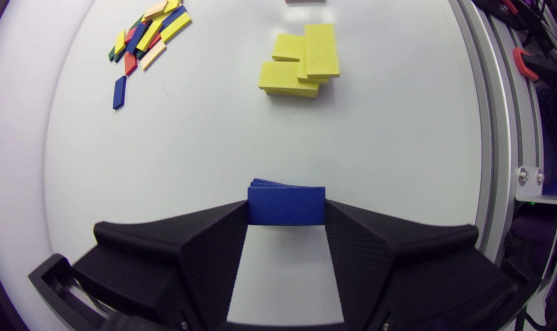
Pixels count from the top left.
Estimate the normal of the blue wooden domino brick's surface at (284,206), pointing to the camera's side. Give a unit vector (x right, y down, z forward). x=-0.06, y=-0.14, z=-0.99
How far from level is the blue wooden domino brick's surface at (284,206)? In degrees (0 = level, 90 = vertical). 10°
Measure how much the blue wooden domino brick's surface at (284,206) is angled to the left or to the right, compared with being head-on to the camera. to the left by 2°
